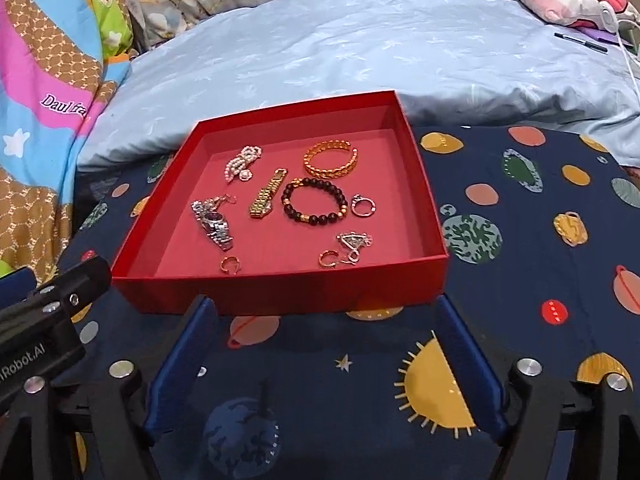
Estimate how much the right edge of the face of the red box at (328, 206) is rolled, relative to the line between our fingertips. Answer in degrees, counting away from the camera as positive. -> -10
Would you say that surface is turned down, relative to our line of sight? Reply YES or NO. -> NO
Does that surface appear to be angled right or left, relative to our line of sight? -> Left.
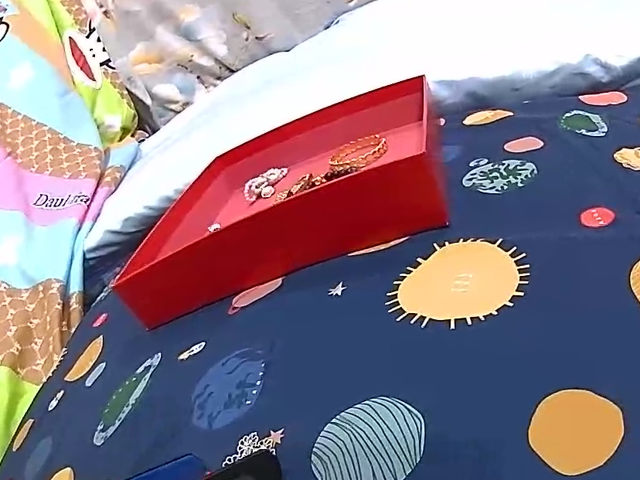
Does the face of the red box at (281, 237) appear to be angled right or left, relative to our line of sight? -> Left.
